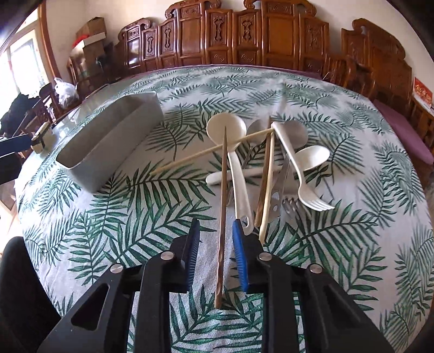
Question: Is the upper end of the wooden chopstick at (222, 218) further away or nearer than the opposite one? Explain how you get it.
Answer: Ends: upper (225, 126); lower (218, 308)
Axis, lower to upper (right, down, forward): [0.05, -0.82, 0.57]
Result: further away

